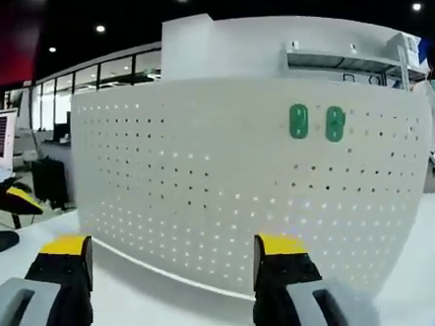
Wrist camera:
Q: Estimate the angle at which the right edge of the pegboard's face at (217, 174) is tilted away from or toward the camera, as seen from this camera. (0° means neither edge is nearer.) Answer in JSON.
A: {"direction": "toward", "degrees": 18}
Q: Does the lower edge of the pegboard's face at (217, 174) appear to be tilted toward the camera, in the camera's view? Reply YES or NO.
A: NO
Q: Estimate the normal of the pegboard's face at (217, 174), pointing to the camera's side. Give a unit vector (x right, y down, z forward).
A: (-0.30, 0.18, -0.94)
